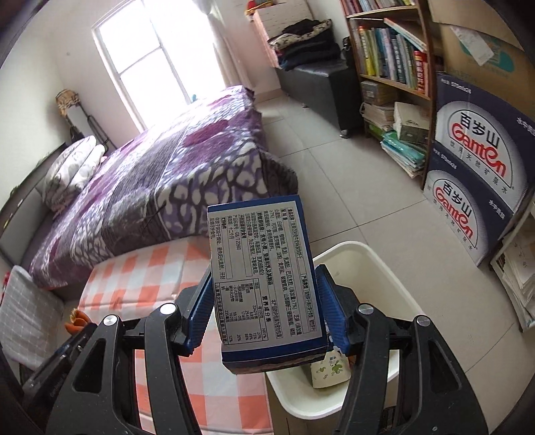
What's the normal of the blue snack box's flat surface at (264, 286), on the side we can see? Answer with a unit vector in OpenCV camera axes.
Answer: x=0.03, y=-0.41, z=-0.91
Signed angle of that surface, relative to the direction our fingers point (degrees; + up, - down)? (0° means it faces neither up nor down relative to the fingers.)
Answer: 39
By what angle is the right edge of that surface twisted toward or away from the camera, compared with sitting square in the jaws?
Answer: Away from the camera by 1 degree.
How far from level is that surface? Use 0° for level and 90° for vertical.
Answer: 27 degrees.
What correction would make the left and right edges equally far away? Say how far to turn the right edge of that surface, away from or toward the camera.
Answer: Turn it toward the camera by 1 degree.
